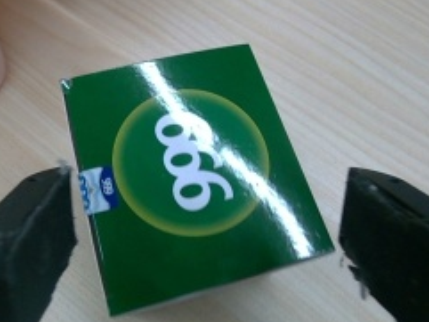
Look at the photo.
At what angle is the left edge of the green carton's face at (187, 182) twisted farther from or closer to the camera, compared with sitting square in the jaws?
Closer to the camera by 3°
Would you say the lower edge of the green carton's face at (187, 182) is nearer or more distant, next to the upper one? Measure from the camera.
Nearer
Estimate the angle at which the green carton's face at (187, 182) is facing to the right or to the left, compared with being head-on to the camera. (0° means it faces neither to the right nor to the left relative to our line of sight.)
To the right by 6°
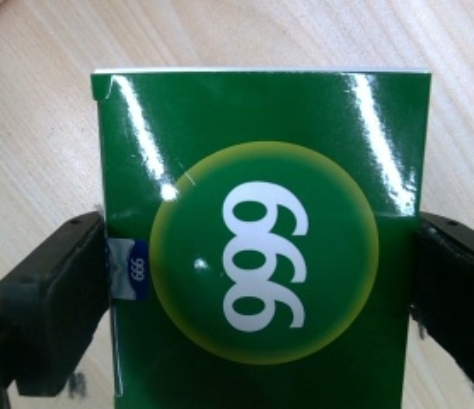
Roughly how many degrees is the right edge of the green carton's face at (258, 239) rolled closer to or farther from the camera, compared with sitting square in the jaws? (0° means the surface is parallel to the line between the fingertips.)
0°
